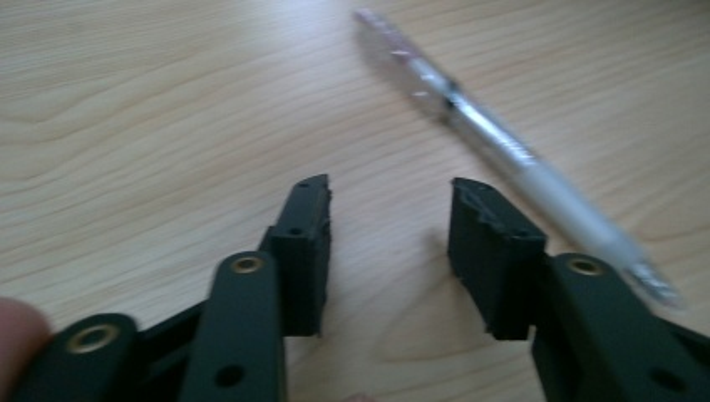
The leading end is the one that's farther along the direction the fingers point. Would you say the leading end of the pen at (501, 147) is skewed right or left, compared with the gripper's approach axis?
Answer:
left
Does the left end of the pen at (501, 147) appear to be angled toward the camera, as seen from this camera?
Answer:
no
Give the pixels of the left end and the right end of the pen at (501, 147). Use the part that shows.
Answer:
(354, 14) and (678, 311)
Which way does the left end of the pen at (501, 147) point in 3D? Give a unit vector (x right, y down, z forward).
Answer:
x=-0.58, y=-0.72, z=0.38
